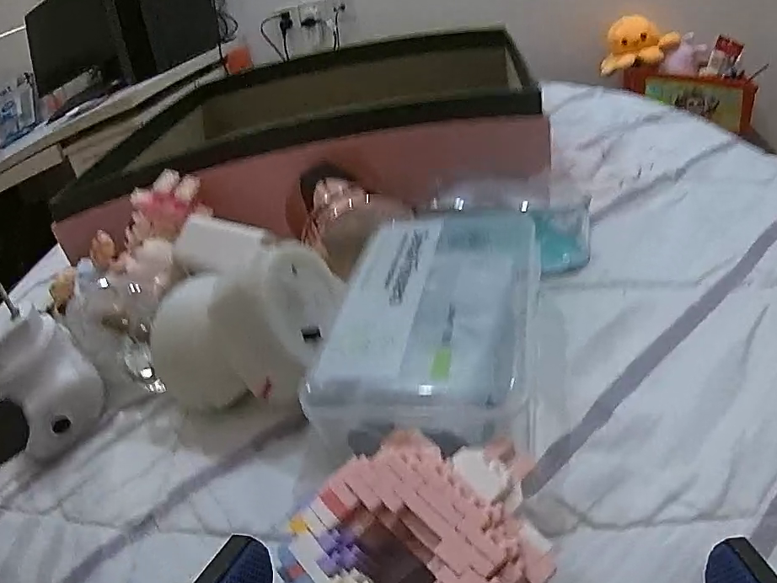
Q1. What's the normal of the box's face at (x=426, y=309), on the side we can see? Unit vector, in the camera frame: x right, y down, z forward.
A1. (-0.20, -0.79, -0.59)

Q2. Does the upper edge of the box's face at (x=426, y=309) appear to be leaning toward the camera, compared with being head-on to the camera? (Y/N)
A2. N

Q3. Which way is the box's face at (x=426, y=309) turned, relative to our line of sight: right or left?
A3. Left

